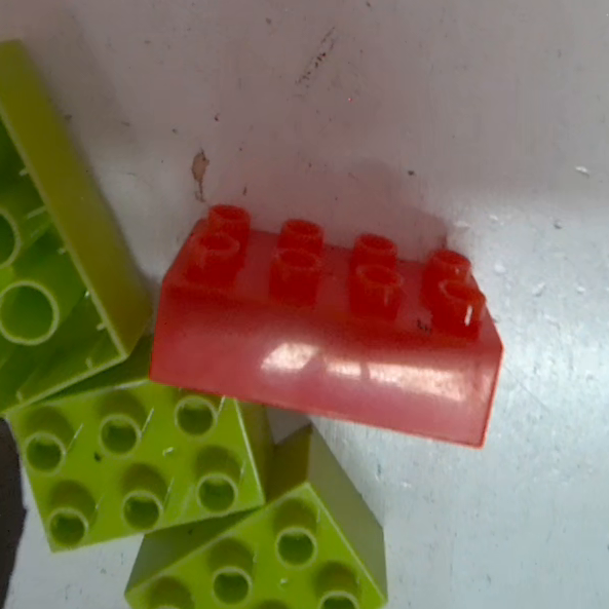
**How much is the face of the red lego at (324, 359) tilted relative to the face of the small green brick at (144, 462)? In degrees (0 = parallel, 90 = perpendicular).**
4°

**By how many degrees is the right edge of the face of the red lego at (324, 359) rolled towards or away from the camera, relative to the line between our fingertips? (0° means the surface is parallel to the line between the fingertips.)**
towards by 3°

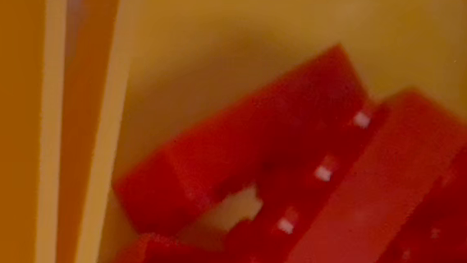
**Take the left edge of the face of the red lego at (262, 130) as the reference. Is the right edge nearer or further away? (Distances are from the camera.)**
further away

